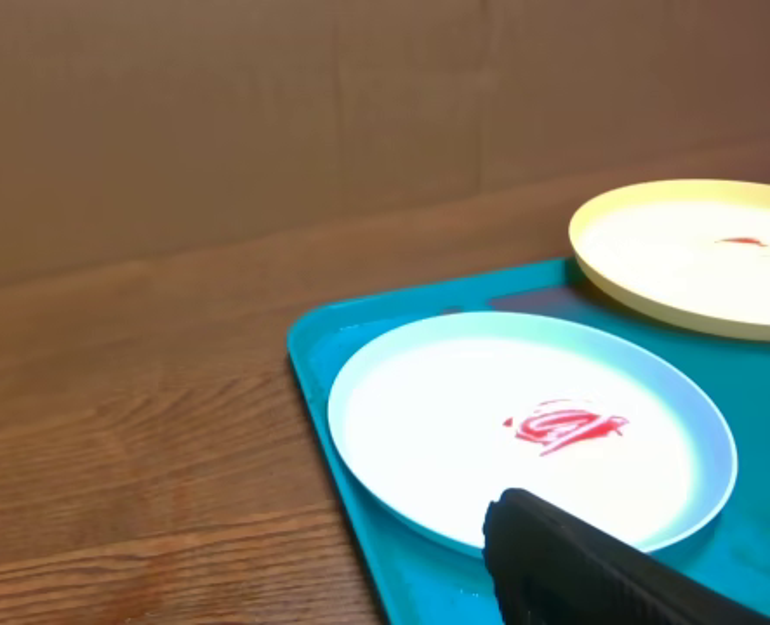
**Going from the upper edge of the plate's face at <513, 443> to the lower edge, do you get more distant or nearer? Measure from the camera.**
nearer

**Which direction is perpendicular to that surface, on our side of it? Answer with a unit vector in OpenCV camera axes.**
[-0.03, -0.84, -0.54]

